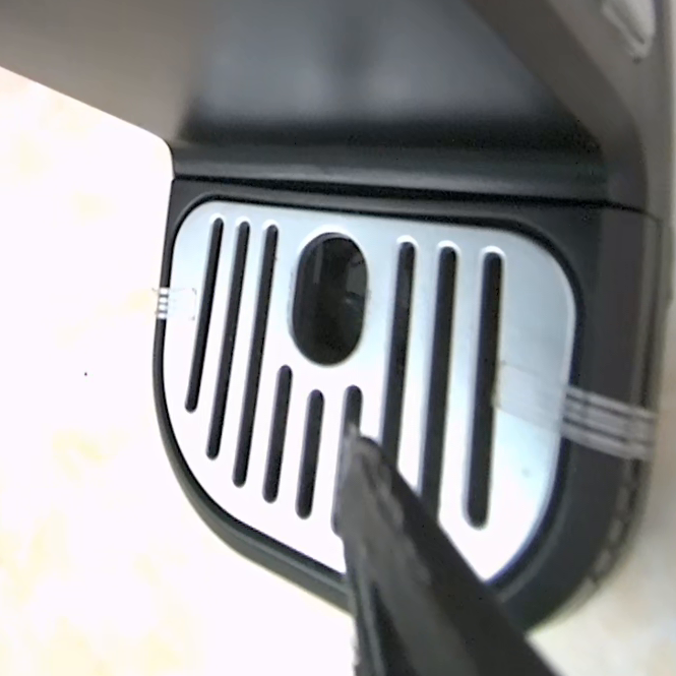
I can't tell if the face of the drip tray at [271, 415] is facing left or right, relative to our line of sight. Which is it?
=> Left.
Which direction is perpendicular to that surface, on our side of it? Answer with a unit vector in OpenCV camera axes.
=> (-0.42, -0.01, -0.91)
